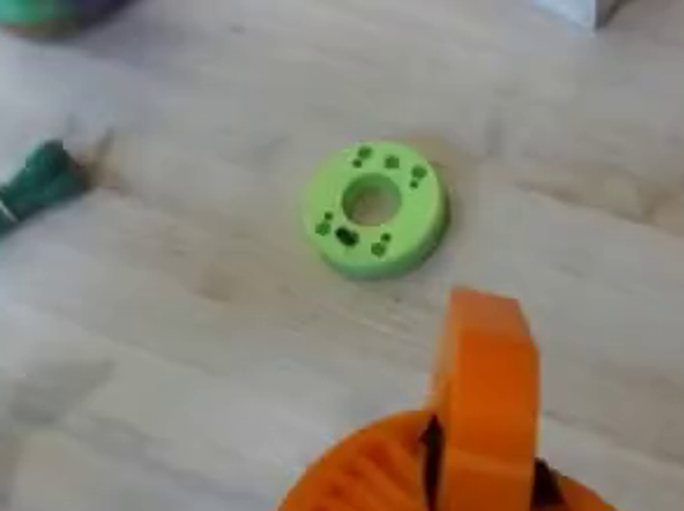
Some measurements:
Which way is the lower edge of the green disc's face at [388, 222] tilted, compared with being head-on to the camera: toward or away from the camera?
Toward the camera

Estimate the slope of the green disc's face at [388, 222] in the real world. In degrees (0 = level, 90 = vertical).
0 degrees

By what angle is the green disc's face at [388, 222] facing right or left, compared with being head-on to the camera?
12 degrees left

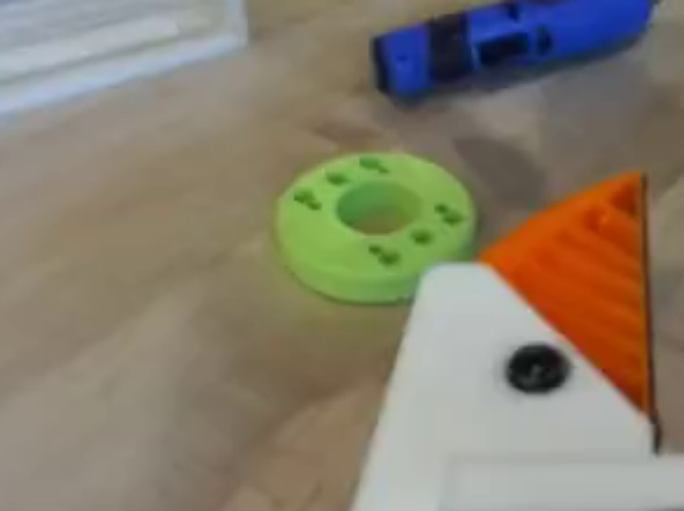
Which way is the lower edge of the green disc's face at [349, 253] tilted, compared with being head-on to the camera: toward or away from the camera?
Toward the camera

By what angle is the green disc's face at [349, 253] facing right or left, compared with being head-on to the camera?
5 degrees left

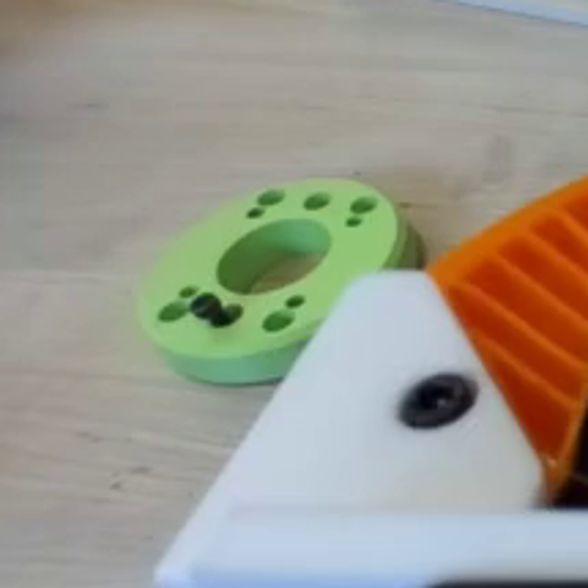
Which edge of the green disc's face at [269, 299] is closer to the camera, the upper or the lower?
The lower edge

